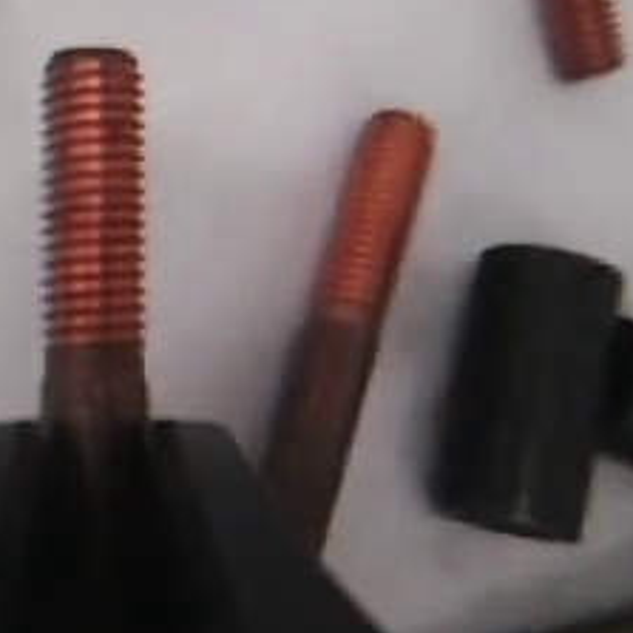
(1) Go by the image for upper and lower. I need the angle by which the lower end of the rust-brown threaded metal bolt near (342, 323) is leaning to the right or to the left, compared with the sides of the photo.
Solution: to the left by 16°
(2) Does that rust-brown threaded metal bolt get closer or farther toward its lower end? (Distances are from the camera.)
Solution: closer
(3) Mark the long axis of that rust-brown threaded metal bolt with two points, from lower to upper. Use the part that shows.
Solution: (282, 539) and (401, 112)
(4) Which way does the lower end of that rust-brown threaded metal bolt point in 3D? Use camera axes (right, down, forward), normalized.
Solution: (-0.27, 0.94, -0.20)
